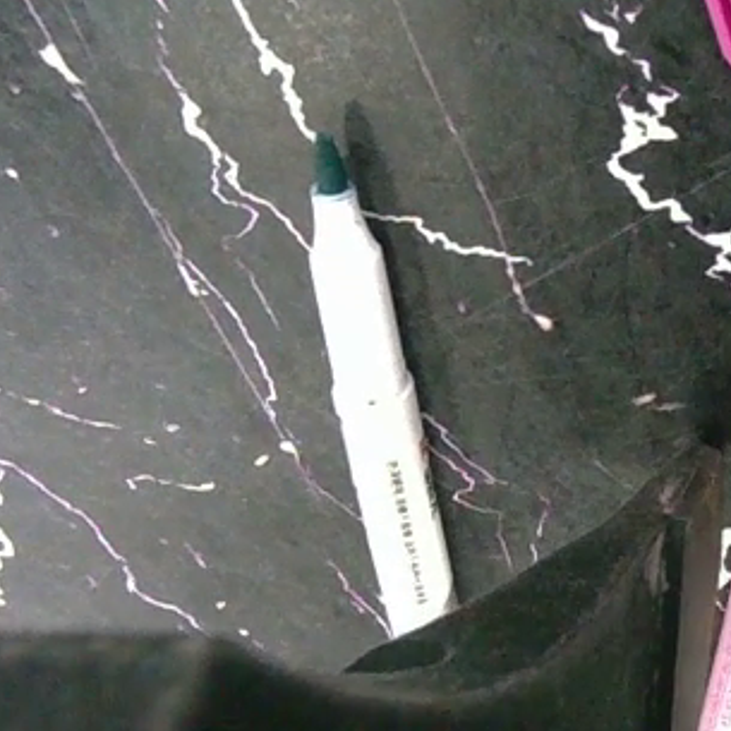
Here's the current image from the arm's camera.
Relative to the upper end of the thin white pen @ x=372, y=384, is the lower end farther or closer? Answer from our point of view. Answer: Farther
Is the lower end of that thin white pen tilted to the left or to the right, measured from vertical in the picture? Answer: Right
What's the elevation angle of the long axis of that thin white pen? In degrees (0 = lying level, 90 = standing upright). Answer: 3 deg
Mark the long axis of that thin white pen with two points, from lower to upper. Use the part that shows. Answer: x=424, y=628 and x=320, y=135
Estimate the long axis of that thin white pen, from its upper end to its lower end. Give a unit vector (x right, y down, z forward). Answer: x=0.16, y=0.80, z=0.58
